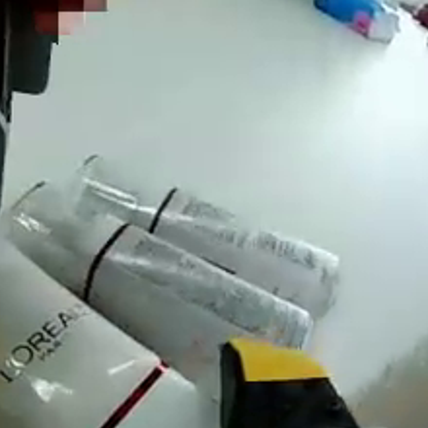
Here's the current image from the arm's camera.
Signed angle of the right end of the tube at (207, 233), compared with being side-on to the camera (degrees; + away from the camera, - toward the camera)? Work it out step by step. Ends: right (338, 289); left (75, 175)
Axis, left to right (right, down, forward): x=0.92, y=0.39, z=-0.07
Result: -4
